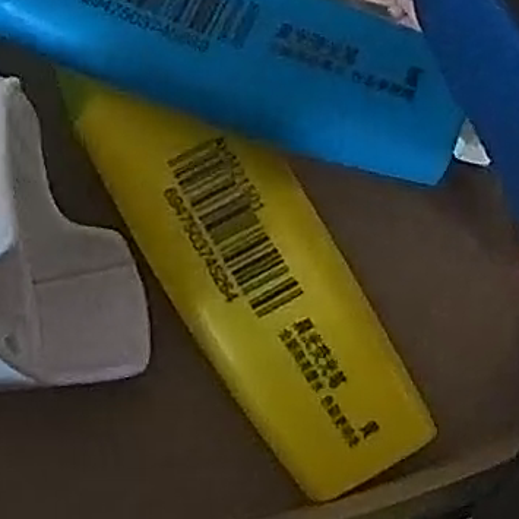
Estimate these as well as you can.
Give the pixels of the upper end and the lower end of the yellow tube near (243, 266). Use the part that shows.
(95, 55) and (397, 464)
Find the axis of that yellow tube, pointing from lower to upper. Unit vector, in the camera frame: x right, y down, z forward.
[-0.57, -0.82, 0.07]
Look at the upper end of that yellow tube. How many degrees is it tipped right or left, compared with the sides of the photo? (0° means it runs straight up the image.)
36° left
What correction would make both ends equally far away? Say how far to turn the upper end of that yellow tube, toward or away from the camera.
Turn it 5° toward the camera
